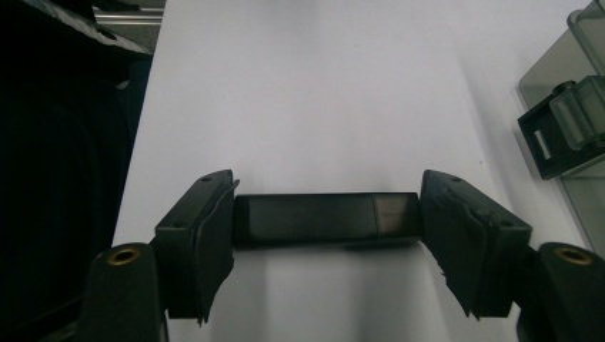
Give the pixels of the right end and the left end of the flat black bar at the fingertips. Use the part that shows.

(420, 216) and (233, 223)

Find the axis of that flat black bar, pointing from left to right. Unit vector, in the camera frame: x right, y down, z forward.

x=1.00, y=-0.03, z=0.05

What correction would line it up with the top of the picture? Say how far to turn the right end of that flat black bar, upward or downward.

turn it 2 deg downward

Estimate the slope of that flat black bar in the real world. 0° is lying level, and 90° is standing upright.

1 deg

